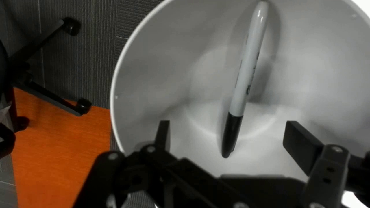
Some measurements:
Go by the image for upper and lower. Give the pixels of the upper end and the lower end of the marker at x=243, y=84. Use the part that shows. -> x=264, y=1 and x=225, y=157
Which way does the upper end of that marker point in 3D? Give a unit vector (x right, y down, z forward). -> (0.08, -0.85, -0.51)
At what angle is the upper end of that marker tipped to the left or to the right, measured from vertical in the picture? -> to the right by 14°
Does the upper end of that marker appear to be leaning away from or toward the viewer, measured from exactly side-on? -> toward the viewer
